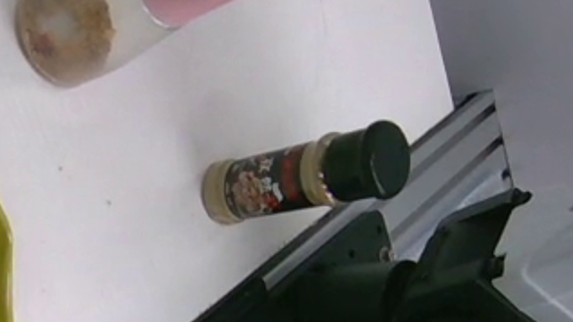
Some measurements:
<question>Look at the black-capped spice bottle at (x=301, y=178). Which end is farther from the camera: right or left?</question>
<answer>Left.</answer>
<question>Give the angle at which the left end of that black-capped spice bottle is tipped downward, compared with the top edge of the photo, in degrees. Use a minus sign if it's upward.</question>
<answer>11</answer>
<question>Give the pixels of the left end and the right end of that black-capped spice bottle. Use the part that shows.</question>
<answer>(x=203, y=198) and (x=410, y=156)</answer>
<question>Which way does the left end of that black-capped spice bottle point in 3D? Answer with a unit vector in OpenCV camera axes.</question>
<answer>[-0.84, 0.15, 0.52]</answer>
